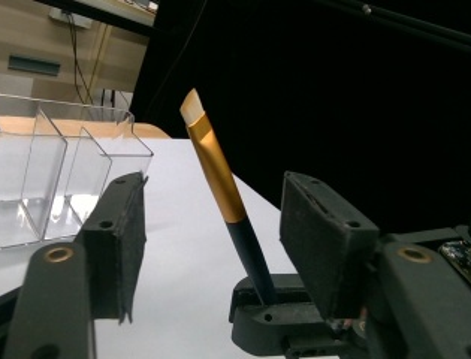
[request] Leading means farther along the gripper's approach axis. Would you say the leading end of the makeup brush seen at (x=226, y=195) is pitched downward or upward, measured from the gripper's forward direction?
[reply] down
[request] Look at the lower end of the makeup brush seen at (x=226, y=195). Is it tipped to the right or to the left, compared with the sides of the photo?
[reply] right
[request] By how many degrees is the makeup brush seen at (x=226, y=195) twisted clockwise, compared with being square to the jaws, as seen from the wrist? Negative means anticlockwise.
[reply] -23
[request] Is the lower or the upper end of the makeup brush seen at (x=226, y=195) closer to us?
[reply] upper
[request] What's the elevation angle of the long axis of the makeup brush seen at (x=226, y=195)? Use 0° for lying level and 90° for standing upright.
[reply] 46°
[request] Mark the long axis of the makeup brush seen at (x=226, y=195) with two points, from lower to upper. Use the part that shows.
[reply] (x=271, y=305) and (x=185, y=92)
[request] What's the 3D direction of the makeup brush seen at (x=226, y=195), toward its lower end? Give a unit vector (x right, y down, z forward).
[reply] x=0.28, y=0.77, z=0.58
